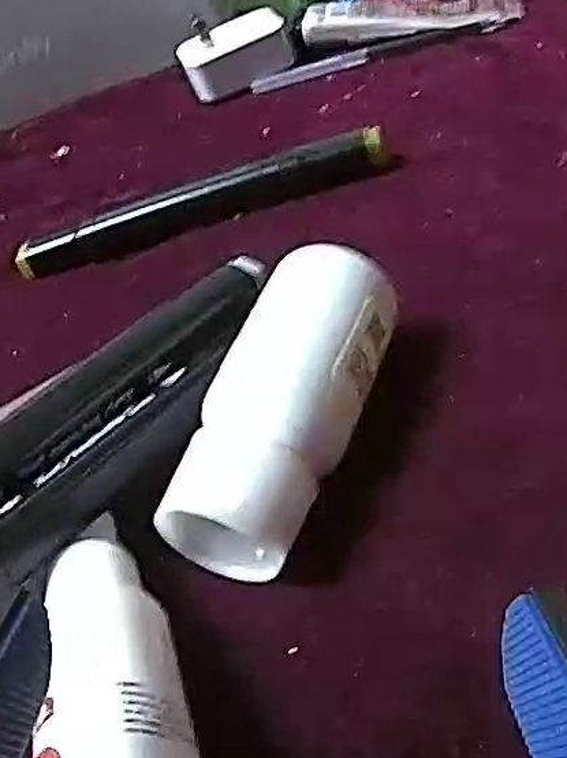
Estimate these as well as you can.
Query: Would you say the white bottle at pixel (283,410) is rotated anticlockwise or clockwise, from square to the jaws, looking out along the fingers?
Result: clockwise
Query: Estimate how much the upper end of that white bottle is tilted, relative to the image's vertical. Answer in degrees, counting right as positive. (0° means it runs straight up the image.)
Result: 23
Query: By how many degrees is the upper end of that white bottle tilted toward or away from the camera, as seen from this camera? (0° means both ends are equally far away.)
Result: 30° away from the camera
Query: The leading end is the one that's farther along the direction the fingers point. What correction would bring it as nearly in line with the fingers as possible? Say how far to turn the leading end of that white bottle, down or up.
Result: turn it 44° down
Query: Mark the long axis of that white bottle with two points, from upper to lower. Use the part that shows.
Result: (352,249) and (213,571)
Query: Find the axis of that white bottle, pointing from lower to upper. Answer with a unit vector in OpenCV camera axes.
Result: (0.35, -0.79, 0.50)
